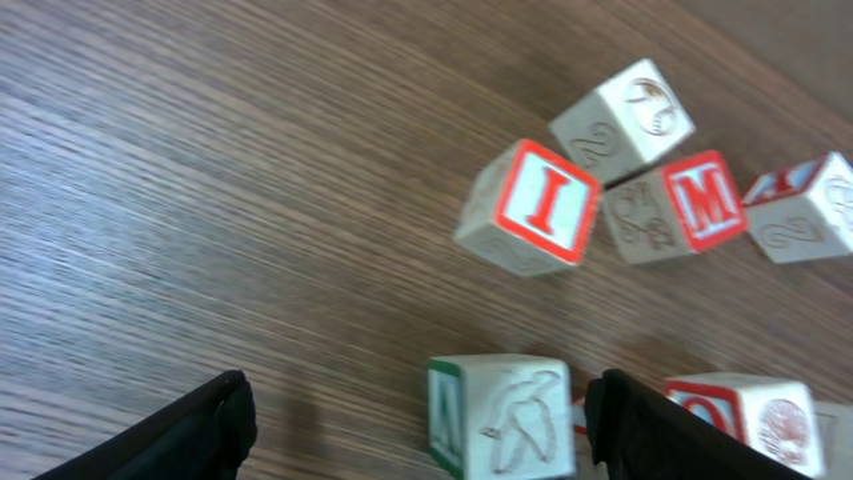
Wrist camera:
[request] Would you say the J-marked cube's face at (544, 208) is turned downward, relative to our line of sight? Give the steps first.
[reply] Normal (right, down, forward): [0.28, -0.18, -0.94]
Result: no
